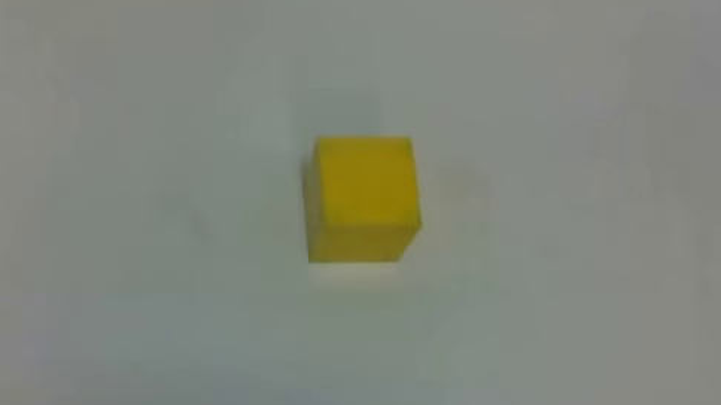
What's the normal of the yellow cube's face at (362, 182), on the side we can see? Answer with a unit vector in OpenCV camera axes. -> x=0.11, y=-0.42, z=-0.90
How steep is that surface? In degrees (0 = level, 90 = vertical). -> 2°
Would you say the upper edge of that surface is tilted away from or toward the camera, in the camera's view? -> away from the camera
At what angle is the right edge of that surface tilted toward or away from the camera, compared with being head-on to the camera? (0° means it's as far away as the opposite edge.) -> away from the camera by 7°
